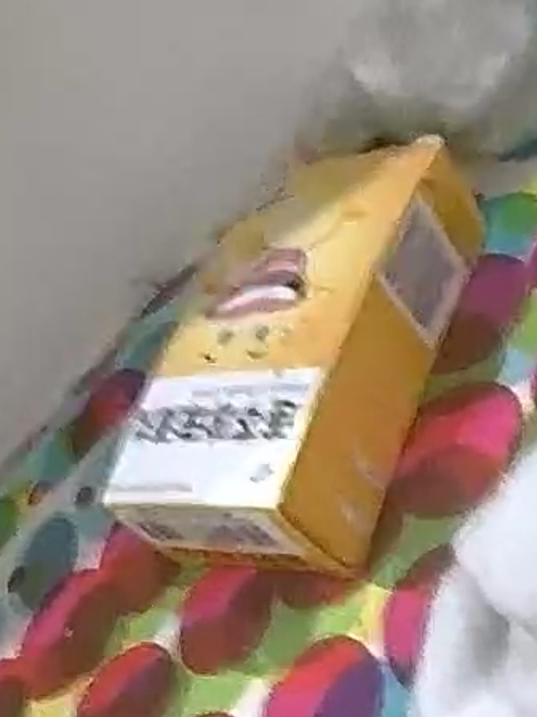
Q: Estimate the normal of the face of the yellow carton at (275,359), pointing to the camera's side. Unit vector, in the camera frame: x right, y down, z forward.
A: [-0.54, -0.57, -0.62]
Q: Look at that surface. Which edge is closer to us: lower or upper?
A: Lower.
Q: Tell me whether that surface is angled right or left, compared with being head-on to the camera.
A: Left.
